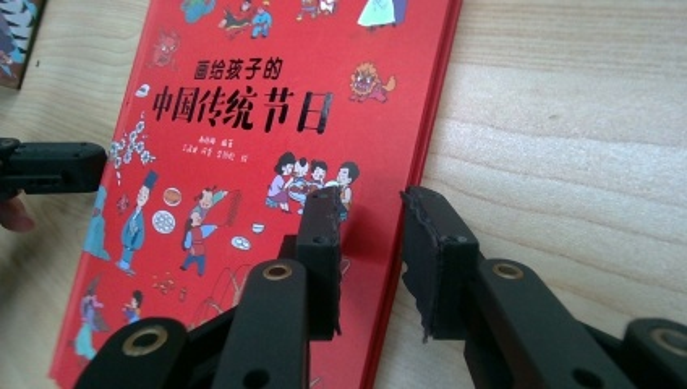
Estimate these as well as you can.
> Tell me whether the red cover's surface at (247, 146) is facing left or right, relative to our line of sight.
left
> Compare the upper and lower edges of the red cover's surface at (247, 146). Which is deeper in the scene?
the upper edge
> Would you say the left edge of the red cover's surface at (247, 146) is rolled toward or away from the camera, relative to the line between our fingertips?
away from the camera
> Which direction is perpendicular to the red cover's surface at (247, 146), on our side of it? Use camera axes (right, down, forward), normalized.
(-0.45, -0.15, -0.88)
